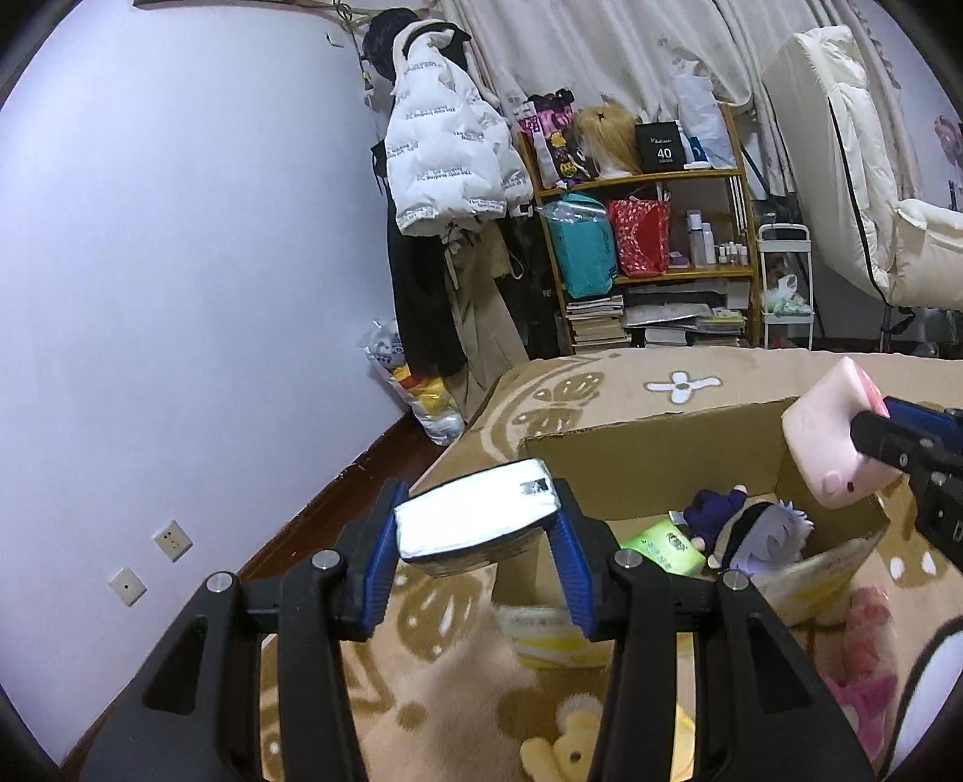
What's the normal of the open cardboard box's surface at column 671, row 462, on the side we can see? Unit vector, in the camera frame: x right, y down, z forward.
x=-0.17, y=0.49, z=-0.86
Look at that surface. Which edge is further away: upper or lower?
the lower edge
